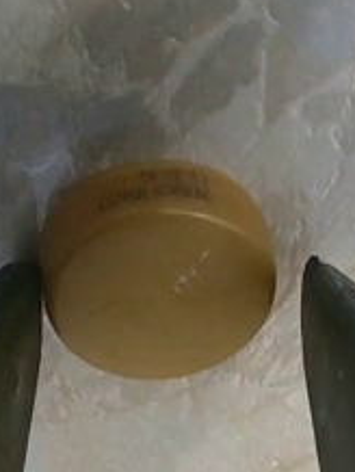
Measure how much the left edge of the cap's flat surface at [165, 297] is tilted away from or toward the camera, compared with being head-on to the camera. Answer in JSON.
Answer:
{"direction": "toward", "degrees": 5}
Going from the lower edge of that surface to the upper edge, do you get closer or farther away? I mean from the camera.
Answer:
closer
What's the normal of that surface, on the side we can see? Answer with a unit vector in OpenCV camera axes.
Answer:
x=0.08, y=0.57, z=-0.82
